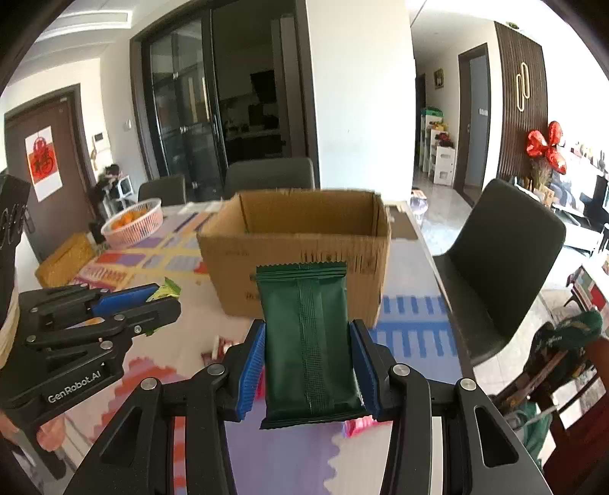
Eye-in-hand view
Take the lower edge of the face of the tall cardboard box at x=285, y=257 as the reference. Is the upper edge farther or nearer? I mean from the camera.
Nearer.
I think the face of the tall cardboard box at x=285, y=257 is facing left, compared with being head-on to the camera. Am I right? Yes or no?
Yes.
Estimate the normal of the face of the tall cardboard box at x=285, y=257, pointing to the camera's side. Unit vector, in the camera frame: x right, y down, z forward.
(-0.19, 0.56, -0.81)
